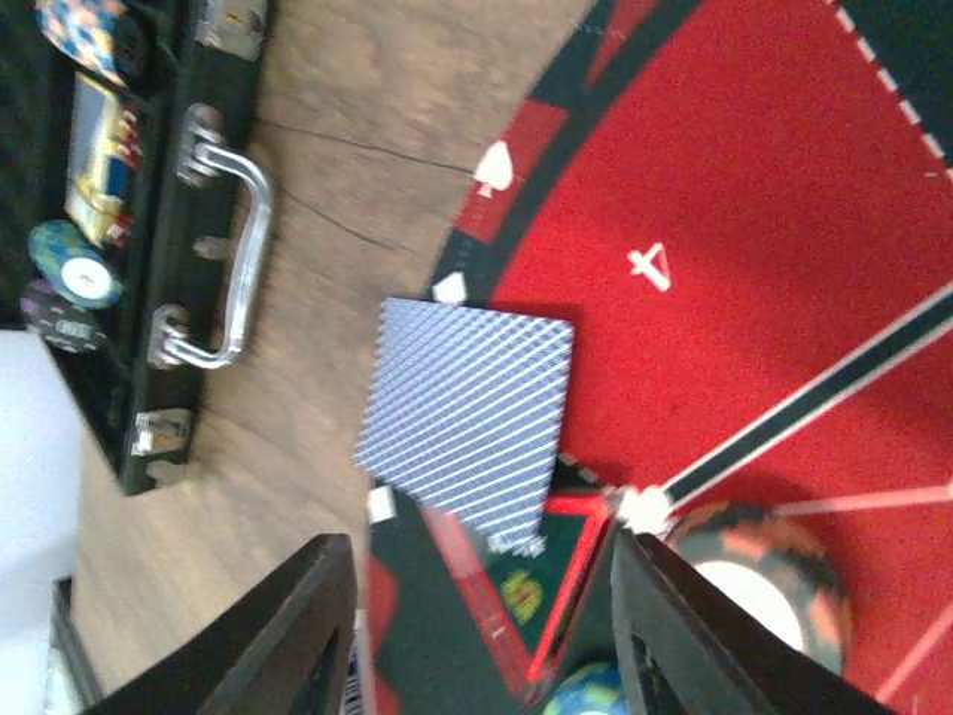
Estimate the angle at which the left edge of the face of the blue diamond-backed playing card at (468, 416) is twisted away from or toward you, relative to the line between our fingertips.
43 degrees away from me.

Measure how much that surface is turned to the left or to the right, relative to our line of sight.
45 degrees to the left.

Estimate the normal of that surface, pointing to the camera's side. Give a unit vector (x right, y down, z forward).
(-0.69, -0.13, -0.71)

